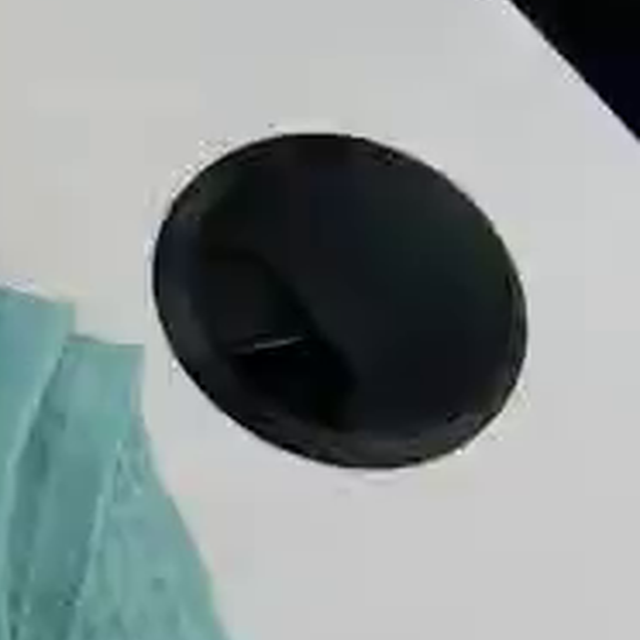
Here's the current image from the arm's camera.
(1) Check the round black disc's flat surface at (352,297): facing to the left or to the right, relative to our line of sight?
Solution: Right
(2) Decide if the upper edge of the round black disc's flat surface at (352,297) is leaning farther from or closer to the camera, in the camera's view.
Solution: Farther
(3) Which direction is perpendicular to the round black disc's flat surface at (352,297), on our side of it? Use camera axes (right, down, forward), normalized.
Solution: x=0.54, y=-0.28, z=-0.79
